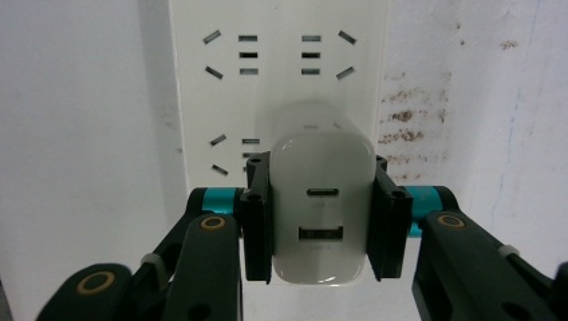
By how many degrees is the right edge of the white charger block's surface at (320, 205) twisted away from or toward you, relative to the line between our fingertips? 1° away
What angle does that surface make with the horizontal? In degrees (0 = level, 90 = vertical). 1°
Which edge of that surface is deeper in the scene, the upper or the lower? Lower
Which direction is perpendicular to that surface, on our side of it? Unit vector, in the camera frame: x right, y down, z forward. x=0.02, y=0.28, z=-0.96
